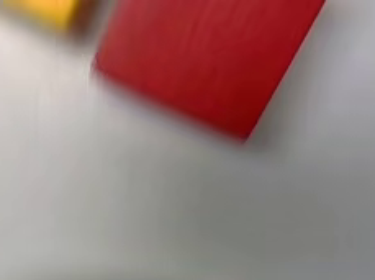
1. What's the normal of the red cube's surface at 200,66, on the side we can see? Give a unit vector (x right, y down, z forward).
x=0.02, y=0.19, z=-0.98
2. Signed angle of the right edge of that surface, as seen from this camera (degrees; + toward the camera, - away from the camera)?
-2
